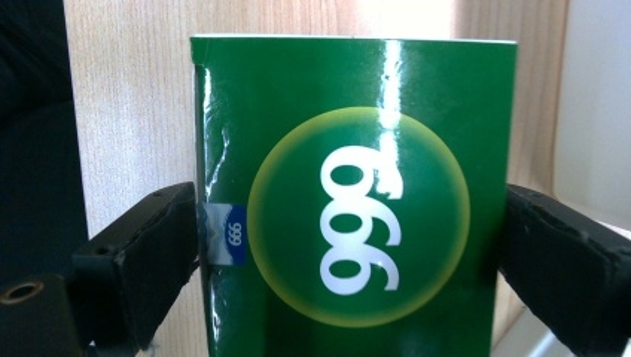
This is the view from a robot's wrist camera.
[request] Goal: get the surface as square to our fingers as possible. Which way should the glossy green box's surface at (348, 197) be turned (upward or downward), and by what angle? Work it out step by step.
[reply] Normal (right, down, forward): (0.04, 0.13, -0.99)
Fingers: (-0.01, -0.31, 0.95)
Result: Turn it down by 10°.
